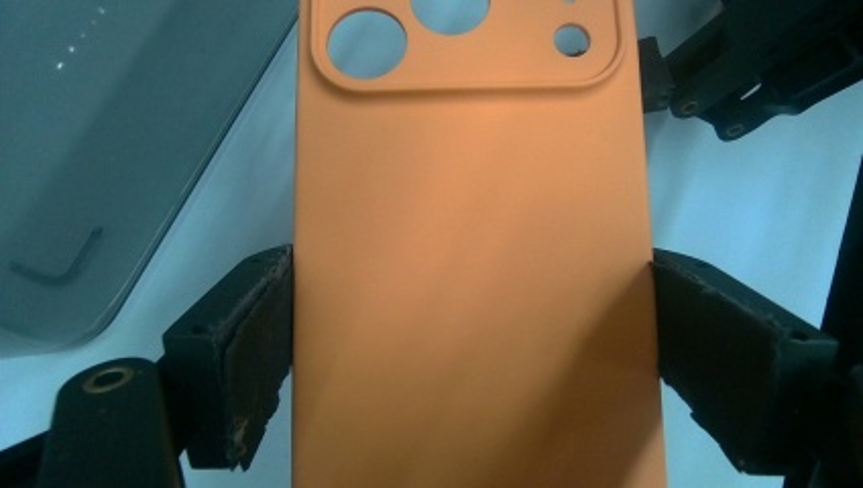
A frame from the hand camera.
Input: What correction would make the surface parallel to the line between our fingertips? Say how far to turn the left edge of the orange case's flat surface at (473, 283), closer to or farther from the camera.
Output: turn it 1° closer to the camera
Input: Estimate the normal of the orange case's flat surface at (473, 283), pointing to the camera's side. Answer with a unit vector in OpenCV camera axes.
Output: [-0.02, -0.04, -1.00]
